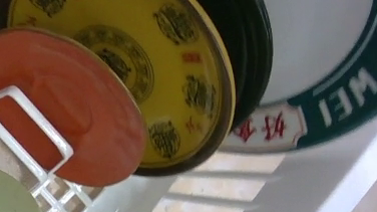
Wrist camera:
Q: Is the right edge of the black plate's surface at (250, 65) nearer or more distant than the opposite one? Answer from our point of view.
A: Nearer
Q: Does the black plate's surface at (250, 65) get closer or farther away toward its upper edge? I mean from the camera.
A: Closer
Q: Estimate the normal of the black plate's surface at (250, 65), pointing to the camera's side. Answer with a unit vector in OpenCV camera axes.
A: x=-0.22, y=0.61, z=-0.76
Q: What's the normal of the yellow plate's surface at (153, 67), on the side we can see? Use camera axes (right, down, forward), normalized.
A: x=-0.47, y=0.60, z=-0.64
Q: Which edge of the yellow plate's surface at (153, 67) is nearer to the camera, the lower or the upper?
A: Upper
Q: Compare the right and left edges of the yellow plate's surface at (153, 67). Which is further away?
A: Left
